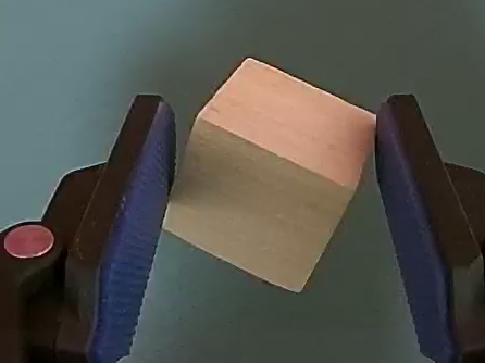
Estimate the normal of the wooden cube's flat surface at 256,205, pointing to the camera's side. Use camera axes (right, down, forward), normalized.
[-0.38, 0.57, -0.73]
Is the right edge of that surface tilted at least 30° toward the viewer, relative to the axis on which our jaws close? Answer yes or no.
no
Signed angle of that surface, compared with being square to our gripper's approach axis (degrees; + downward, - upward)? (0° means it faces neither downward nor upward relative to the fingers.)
2
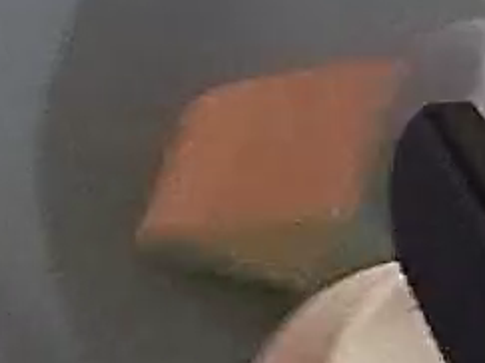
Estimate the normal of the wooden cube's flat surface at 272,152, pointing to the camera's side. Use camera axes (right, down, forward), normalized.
[-0.48, -0.59, -0.65]
